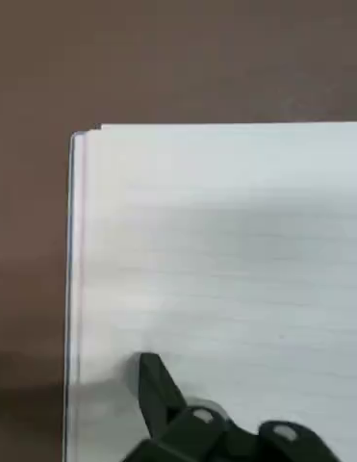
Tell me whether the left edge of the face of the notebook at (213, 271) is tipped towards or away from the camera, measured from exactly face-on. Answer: Towards
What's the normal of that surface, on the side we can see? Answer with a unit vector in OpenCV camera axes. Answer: (0.21, 0.03, -0.98)
